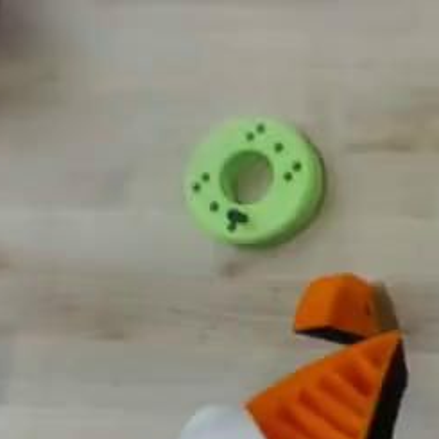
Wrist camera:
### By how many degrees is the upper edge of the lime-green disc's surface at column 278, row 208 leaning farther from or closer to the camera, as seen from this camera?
19° farther

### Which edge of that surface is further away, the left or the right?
left

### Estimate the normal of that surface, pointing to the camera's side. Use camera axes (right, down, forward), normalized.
x=-0.50, y=-0.27, z=-0.82

